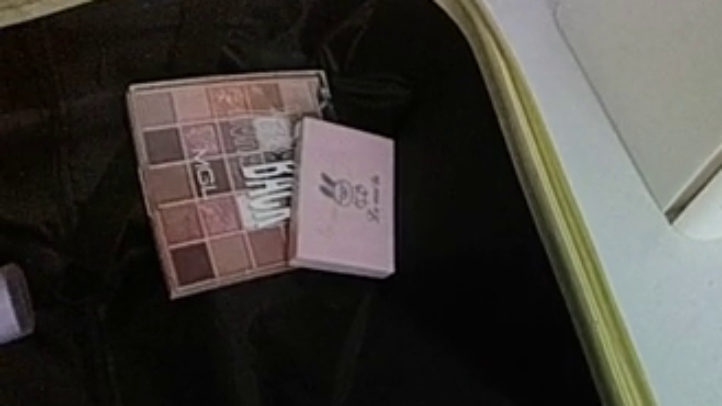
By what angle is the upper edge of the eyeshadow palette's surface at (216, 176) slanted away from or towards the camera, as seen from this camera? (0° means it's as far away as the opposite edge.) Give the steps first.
Normal (right, down, forward): [0.41, -0.39, -0.82]
Result: Away by 27°.
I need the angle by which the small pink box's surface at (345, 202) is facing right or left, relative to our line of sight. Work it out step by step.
Normal (right, down, forward): [0.40, -0.39, -0.83]
Result: Right by 25°.
